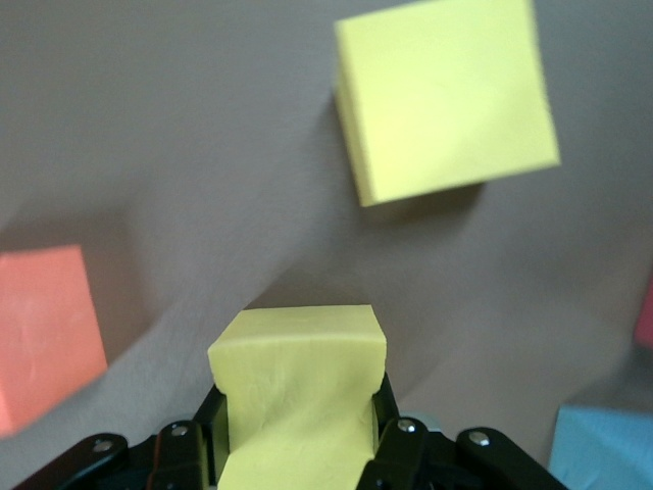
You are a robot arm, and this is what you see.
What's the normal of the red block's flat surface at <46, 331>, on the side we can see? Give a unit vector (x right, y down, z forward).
[0.98, -0.20, 0.00]
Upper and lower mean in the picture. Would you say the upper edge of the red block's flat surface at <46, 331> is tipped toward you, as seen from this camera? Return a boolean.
False
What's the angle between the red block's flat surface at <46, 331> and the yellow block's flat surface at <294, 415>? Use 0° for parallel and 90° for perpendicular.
89 degrees.
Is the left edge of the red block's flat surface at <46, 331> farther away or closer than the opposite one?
Closer.
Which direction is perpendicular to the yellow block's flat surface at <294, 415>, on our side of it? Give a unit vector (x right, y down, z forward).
[-0.02, 0.04, -1.00]
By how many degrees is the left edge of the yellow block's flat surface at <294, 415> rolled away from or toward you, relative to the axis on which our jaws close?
Away from me by 1 degree.
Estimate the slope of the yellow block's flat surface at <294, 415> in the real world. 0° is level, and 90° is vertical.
1 degree.
